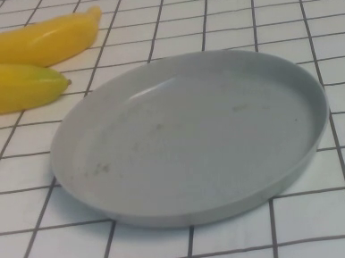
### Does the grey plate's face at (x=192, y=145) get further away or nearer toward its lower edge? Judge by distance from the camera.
nearer

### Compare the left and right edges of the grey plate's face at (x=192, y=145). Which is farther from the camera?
left

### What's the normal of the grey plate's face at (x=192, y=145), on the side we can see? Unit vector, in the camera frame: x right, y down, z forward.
x=-0.23, y=-0.80, z=-0.56

